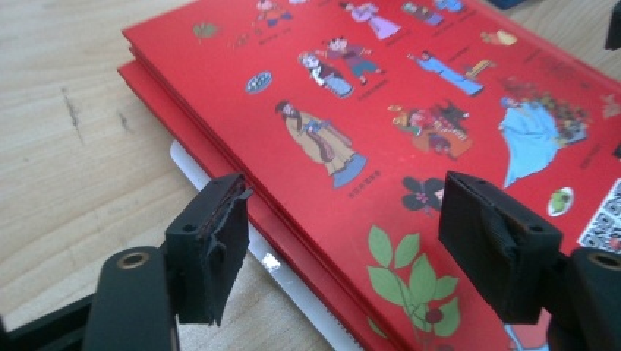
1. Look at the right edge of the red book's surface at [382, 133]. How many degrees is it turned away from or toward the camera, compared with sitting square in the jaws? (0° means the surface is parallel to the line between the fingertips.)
5 degrees away from the camera
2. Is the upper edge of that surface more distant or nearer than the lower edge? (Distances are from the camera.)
more distant
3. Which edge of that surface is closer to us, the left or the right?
the left edge
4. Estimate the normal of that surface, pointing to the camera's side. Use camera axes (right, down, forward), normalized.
x=0.08, y=-0.49, z=-0.87
